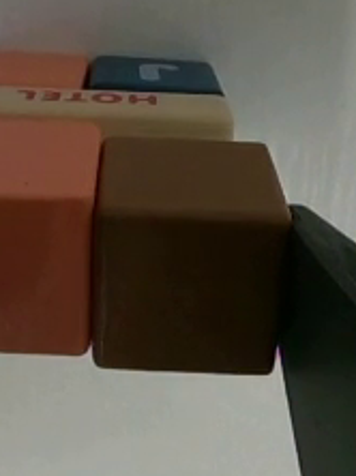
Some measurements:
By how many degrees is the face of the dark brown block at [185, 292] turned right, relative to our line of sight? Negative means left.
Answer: 2
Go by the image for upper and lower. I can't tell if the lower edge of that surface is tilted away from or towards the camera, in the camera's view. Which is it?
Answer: away from the camera
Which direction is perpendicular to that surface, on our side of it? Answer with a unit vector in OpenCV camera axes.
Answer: [0.03, 0.45, -0.89]
